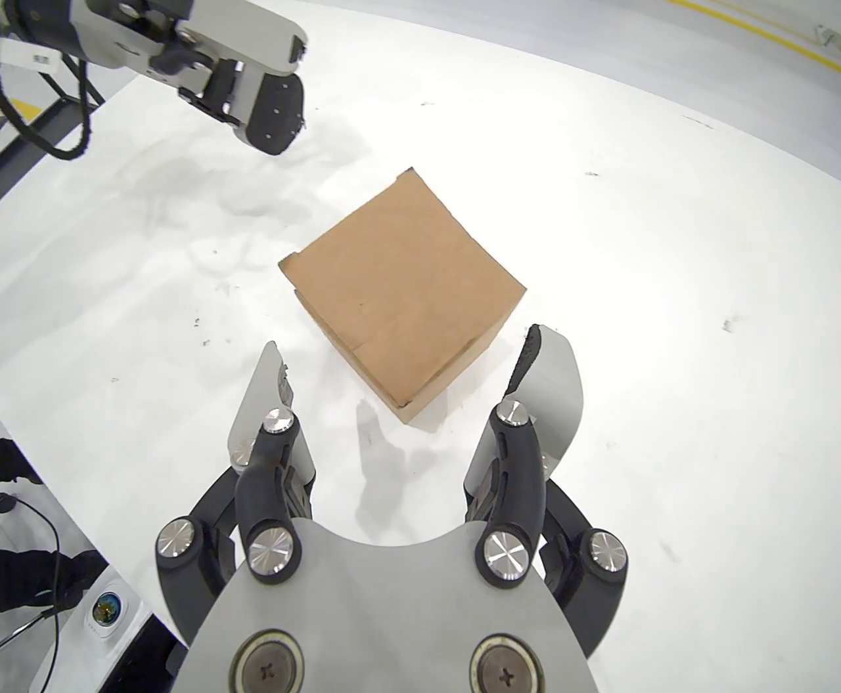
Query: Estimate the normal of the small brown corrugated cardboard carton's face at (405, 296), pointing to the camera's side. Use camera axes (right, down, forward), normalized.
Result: x=0.06, y=-0.17, z=-0.98
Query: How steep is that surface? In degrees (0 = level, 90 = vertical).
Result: 10°.
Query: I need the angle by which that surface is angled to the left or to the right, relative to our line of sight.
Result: To the right by 1°.
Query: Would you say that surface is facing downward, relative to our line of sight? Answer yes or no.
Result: No.
